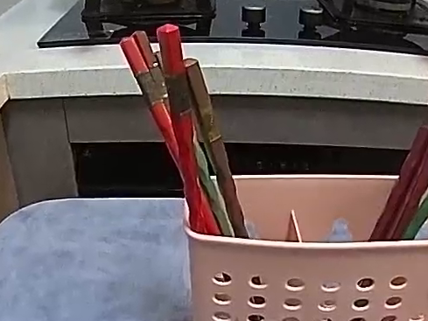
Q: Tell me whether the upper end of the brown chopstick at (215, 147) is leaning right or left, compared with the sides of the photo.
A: Left
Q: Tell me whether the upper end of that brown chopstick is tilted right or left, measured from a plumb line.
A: Left
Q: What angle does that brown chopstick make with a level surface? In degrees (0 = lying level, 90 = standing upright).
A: 76 degrees
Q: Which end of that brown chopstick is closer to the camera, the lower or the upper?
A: Upper
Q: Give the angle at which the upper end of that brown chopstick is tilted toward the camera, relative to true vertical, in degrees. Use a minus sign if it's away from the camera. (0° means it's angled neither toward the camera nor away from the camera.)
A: 5
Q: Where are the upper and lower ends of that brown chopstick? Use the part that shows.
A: (188, 58) and (241, 238)
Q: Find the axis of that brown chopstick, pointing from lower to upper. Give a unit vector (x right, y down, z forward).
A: (-0.24, -0.80, -0.55)
